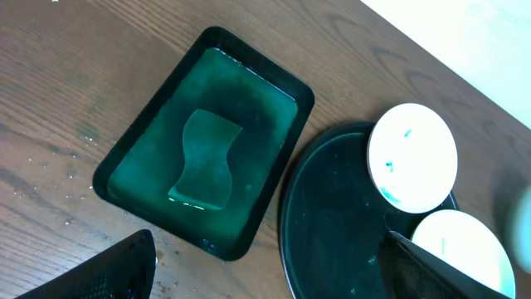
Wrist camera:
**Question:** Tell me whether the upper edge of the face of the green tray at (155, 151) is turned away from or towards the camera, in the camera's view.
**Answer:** away

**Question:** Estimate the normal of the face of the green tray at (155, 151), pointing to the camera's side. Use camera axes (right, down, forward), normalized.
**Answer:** (0.35, -0.25, -0.90)

